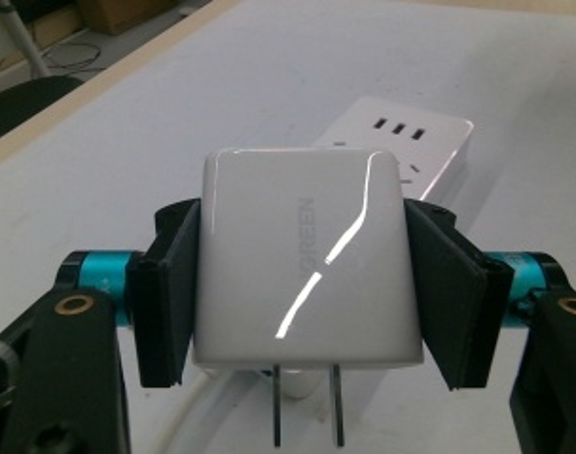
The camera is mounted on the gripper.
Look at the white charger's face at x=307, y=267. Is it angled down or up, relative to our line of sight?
up
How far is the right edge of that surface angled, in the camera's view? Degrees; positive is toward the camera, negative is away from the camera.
-6
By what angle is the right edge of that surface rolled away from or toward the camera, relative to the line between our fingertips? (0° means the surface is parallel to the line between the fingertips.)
0 deg
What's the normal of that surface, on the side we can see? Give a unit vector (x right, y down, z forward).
(0.06, -0.35, -0.94)
